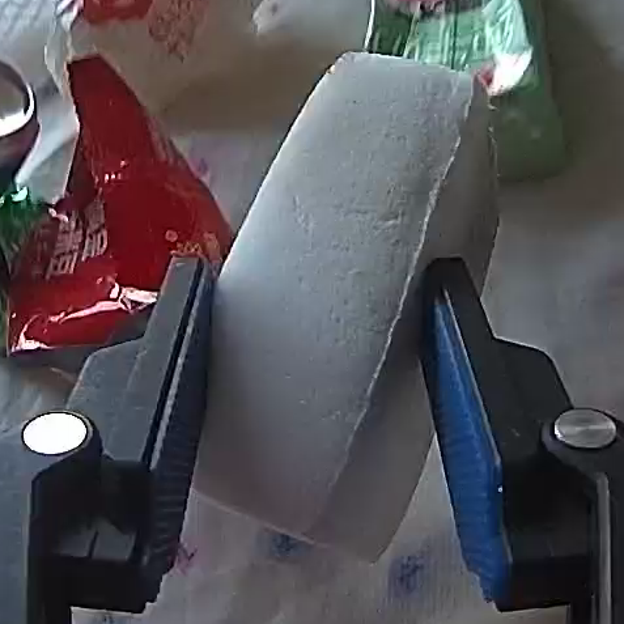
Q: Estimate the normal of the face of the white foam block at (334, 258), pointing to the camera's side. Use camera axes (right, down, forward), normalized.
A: x=-0.26, y=-0.33, z=-0.91
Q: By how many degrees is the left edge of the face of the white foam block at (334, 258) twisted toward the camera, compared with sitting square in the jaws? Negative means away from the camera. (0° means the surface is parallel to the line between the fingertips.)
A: -16
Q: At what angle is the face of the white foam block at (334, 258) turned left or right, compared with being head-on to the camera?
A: 15° left
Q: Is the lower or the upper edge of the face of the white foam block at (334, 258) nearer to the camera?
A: lower
